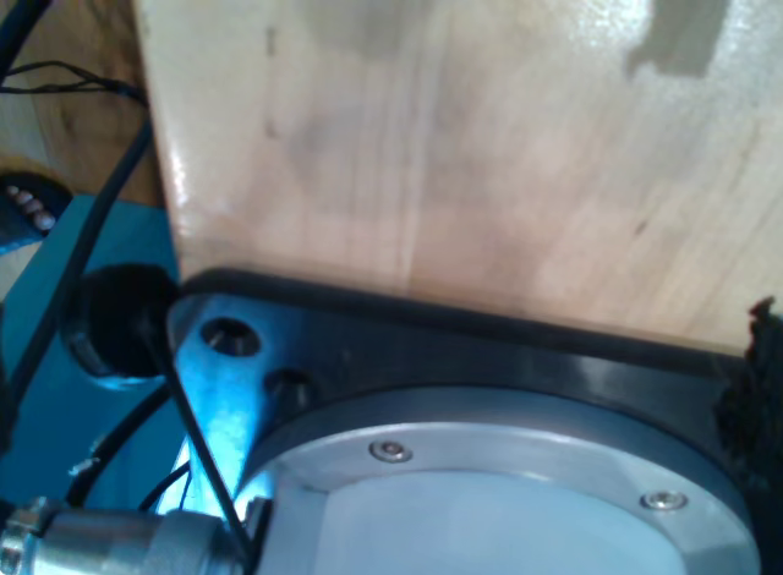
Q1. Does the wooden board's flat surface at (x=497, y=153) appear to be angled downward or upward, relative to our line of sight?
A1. Down.

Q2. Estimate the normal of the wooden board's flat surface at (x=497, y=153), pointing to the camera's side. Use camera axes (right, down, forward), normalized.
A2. x=-0.12, y=0.72, z=-0.68

